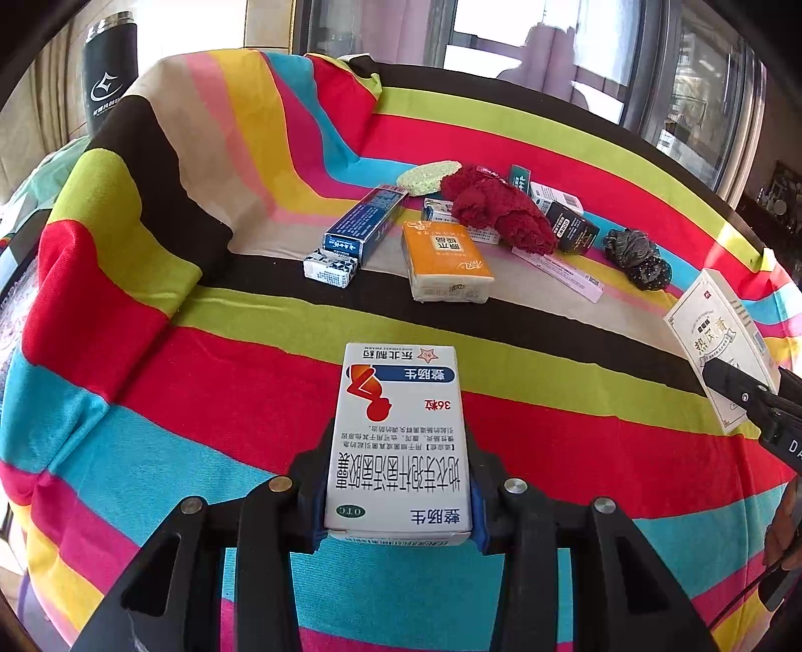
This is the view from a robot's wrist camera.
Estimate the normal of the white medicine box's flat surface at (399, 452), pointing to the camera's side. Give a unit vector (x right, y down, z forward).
x=0.07, y=-0.69, z=-0.72

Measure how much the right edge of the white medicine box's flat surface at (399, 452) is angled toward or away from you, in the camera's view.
Away by 4°.

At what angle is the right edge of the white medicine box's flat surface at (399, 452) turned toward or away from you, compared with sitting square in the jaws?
Away by 2°.

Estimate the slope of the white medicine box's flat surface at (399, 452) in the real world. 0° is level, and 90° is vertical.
3°.

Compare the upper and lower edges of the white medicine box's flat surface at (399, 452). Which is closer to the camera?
Lower.

